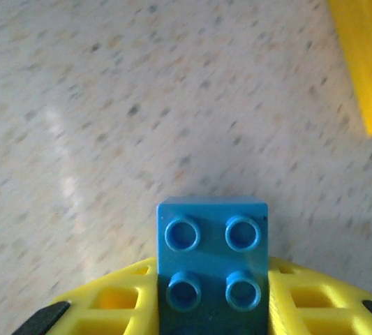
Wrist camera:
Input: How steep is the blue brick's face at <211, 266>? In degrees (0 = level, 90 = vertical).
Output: 3 degrees
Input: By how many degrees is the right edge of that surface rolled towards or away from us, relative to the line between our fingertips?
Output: 1 degree towards us
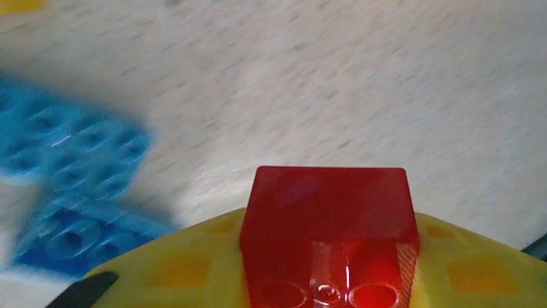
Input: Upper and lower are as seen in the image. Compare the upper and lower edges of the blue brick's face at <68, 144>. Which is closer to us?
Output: the upper edge
